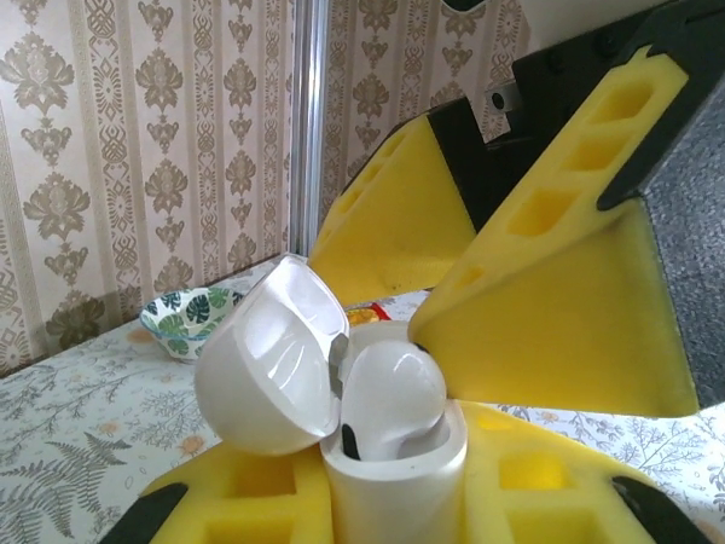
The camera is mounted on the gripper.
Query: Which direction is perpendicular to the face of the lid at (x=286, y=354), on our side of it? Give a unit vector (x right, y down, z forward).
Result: [0.74, -0.64, -0.20]
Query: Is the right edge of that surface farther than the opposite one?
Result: yes
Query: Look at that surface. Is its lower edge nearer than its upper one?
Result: yes
